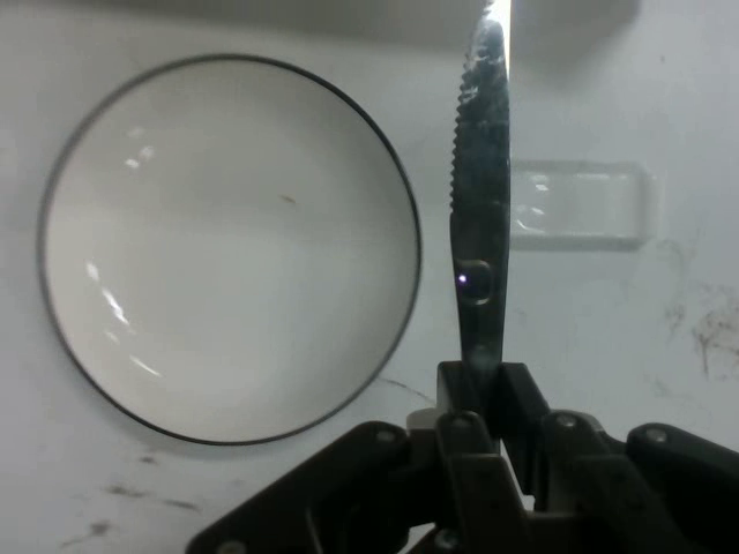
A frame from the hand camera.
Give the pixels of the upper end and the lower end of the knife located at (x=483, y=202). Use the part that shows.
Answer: (x=487, y=1) and (x=481, y=389)
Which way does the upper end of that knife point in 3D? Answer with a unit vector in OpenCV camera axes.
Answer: [-0.01, -0.99, -0.13]
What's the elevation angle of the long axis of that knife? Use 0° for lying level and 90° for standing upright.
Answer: 9°
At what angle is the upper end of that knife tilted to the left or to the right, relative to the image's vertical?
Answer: 1° right
